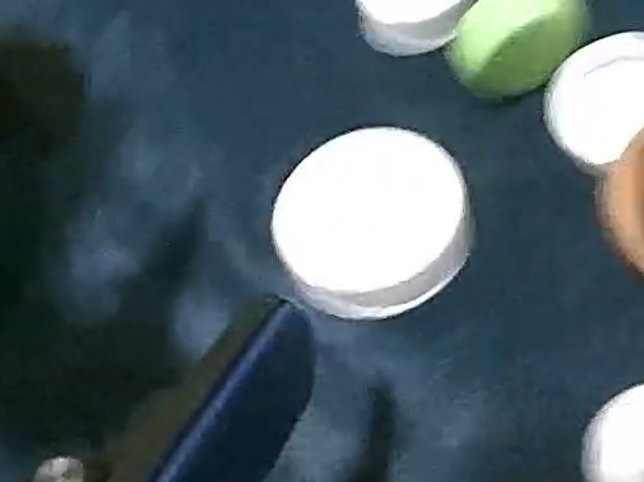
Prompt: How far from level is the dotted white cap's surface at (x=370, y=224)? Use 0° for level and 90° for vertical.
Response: 2 deg.

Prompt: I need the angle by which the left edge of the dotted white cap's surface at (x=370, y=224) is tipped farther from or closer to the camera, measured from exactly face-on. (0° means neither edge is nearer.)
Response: Farther from the camera by 19 deg.

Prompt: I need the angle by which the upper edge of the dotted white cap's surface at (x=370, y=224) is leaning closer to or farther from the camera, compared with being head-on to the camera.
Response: Farther from the camera by 27 deg.

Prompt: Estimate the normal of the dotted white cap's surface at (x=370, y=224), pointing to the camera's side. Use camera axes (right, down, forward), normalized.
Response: x=-0.35, y=-0.42, z=-0.84

